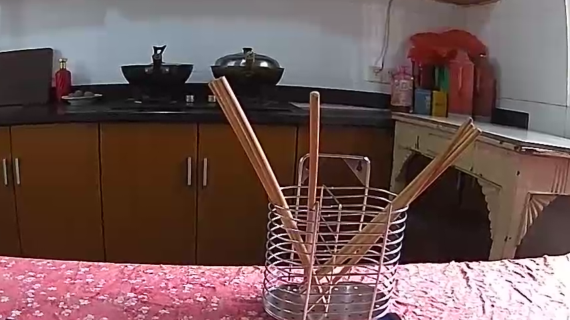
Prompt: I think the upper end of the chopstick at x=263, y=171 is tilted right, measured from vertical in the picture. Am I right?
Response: Nope.

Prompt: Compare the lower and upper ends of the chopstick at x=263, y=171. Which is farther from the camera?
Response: The lower end.

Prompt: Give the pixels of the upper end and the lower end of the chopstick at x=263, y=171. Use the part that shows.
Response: x=215, y=77 and x=309, y=266

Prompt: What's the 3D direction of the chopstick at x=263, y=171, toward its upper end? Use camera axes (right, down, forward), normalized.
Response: [-0.40, -0.85, -0.33]

